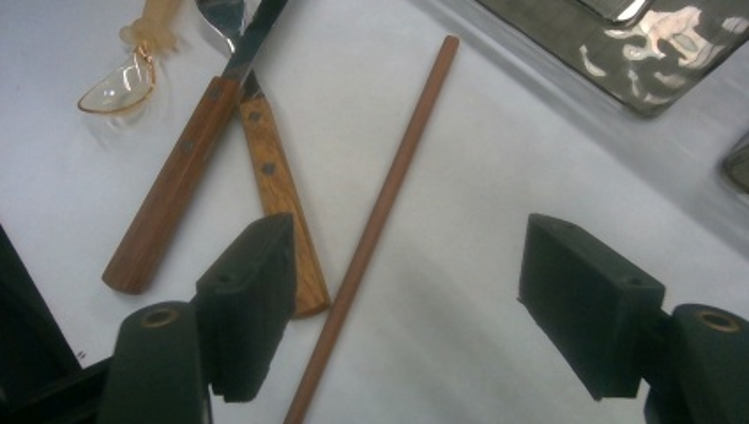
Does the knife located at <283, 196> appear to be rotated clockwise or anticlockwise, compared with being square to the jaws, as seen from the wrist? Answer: Anticlockwise.
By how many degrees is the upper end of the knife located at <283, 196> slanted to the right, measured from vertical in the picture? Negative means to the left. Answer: -19
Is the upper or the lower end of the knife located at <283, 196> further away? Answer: Upper.
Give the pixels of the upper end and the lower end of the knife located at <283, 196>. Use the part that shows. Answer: <241, 75> and <323, 309>
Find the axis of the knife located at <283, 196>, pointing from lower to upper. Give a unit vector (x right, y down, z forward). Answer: x=-0.38, y=-0.87, z=0.31
